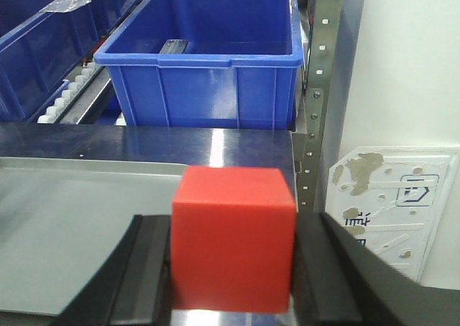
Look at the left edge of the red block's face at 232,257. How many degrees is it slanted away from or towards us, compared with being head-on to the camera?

towards us by 7°

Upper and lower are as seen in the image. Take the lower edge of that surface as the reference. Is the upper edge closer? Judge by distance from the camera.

yes

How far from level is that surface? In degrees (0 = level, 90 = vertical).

82°

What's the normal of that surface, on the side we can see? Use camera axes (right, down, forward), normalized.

(0.08, 0.44, -0.90)

